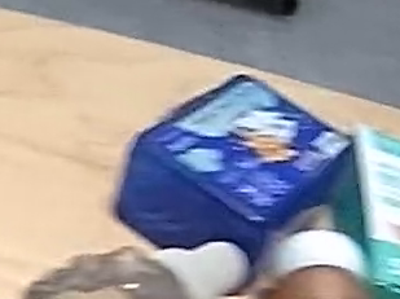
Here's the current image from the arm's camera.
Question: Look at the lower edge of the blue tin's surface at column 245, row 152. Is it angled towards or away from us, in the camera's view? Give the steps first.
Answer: Normal (right, down, forward): (0.34, -0.79, -0.51)
Result: towards us

